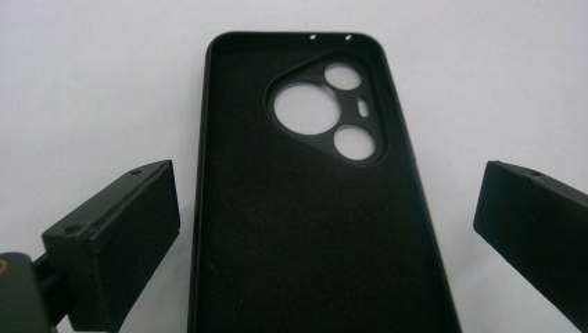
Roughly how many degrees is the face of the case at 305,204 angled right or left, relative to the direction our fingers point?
7° right.
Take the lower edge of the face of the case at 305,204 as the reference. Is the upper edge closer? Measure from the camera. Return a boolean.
False
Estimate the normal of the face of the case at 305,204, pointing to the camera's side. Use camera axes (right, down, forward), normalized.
x=0.09, y=-0.45, z=-0.89
